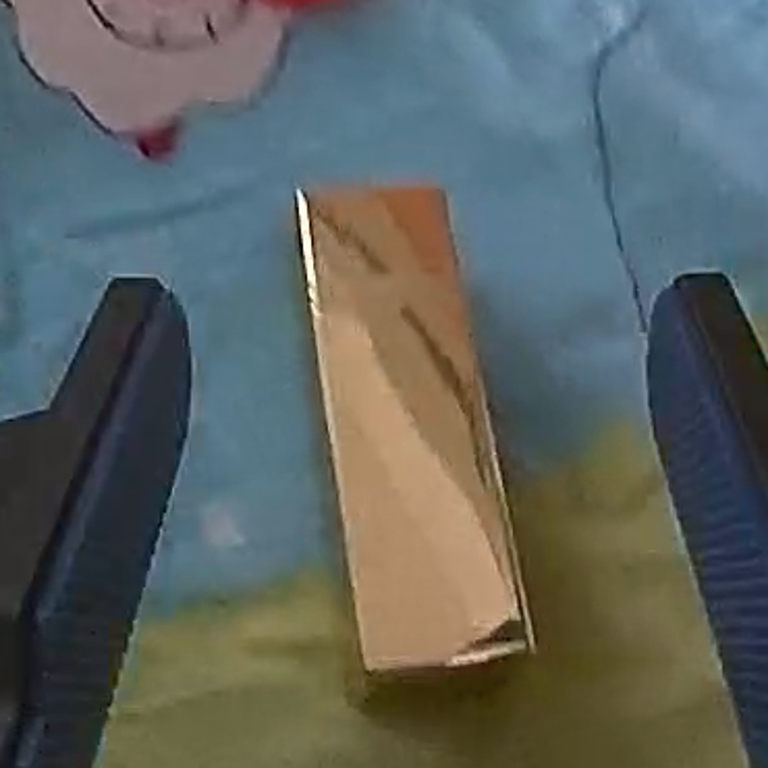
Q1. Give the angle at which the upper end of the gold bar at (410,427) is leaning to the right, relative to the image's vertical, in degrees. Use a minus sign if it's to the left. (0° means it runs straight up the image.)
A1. -11

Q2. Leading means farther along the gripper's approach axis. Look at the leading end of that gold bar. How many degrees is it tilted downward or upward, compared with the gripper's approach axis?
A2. upward by 33°

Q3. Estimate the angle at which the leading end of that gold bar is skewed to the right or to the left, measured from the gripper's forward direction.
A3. to the left by 12°

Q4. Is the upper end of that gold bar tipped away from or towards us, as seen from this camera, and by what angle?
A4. away from us by 22°

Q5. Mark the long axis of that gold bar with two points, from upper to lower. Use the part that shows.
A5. (363,182) and (458,670)

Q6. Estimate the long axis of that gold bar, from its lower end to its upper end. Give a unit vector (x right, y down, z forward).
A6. (-0.16, -0.91, 0.39)

